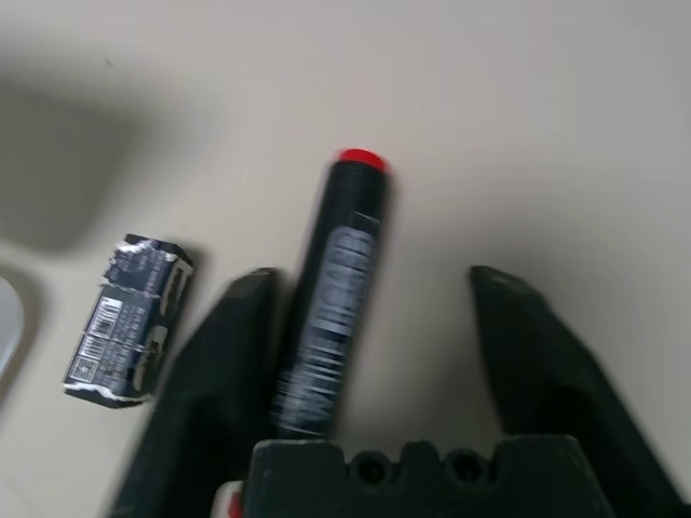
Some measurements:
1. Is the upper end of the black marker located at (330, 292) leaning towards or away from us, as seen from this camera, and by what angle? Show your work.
Ends: upper (367, 151); lower (291, 440)
Axis, lower to upper (right, down, forward): x=0.24, y=-0.92, z=0.31
Result: Away by 15 deg
